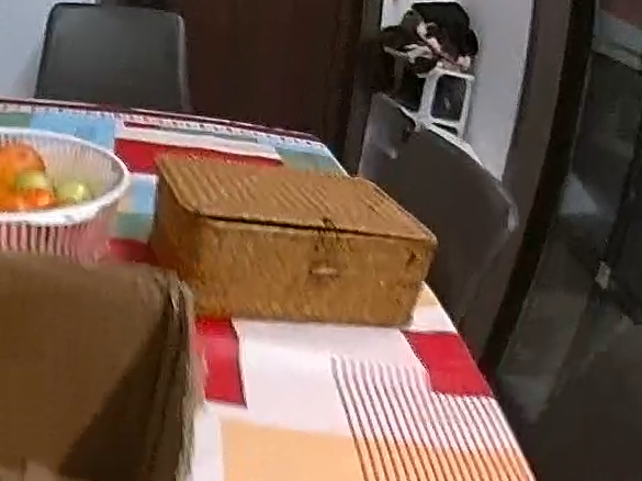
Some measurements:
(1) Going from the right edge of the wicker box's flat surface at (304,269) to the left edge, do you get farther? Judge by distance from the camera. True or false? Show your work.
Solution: Normal (right, down, forward): [0.39, 0.41, -0.83]
Result: false
